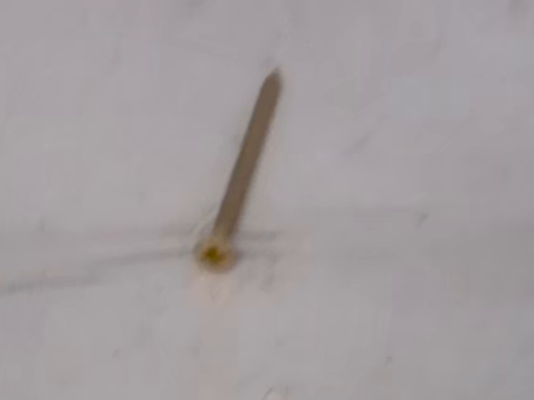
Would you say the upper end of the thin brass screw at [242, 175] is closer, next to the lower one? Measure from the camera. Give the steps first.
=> Ends: upper [277, 70]; lower [211, 269]
Axis, lower to upper (right, down, forward): (0.22, -0.70, 0.68)
Result: No.
